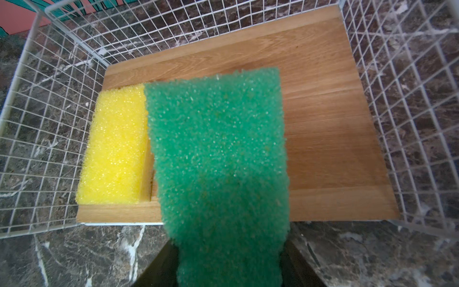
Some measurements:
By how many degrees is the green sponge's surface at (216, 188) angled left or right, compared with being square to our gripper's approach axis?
2° left
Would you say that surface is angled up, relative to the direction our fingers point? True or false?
true
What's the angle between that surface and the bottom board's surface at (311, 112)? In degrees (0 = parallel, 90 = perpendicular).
20°
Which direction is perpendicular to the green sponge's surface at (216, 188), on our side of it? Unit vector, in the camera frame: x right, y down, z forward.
x=-0.01, y=-0.03, z=-1.00
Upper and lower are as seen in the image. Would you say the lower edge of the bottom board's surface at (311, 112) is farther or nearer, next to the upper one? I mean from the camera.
nearer
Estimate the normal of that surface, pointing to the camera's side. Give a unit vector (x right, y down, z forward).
x=-0.23, y=-0.29, z=-0.93
